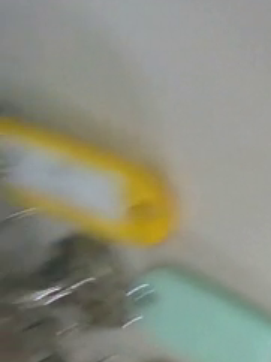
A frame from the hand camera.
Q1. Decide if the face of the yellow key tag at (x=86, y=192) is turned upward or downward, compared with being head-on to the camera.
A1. down

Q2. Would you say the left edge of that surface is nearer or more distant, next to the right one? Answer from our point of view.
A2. more distant

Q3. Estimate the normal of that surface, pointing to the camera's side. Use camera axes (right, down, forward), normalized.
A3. x=-0.63, y=0.32, z=-0.71

